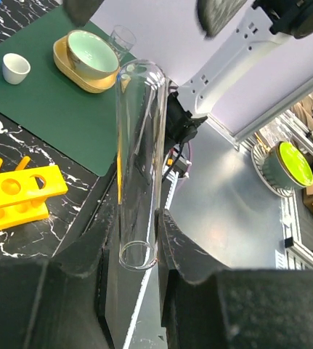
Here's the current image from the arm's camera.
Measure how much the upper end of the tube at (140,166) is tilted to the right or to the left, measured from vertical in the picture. Right by 2°.
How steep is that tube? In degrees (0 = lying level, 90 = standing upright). 51°.
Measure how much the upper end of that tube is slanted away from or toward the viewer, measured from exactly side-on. Toward by 32°.
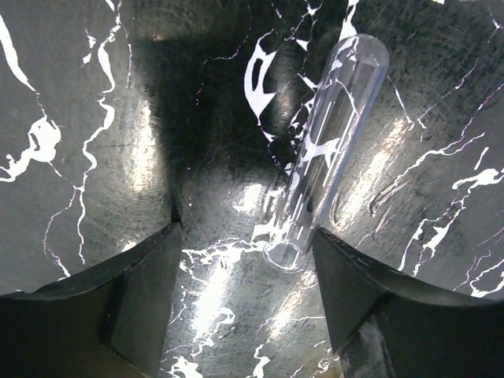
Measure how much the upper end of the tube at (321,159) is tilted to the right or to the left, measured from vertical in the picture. Right by 22°.
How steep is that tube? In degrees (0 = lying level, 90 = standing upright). 0°.
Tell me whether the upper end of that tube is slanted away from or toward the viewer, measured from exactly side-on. Toward.
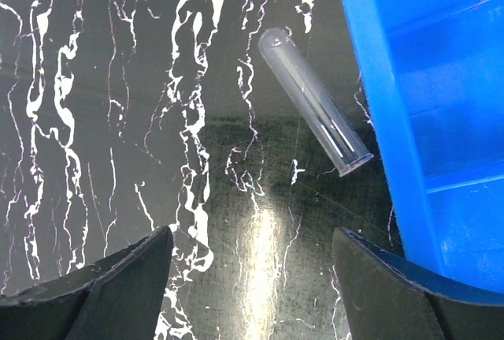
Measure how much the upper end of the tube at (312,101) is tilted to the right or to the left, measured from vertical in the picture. Left by 34°.
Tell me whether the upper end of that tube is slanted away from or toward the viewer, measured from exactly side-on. Away.
